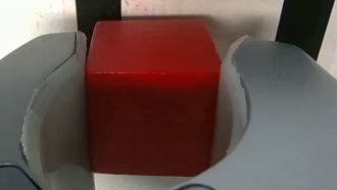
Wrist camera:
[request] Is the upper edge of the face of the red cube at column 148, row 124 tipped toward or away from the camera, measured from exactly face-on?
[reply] Toward
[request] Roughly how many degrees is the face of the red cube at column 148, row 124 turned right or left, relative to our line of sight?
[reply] Right by 1 deg
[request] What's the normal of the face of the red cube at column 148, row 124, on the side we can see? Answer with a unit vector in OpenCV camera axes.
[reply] (0.06, 0.48, -0.87)
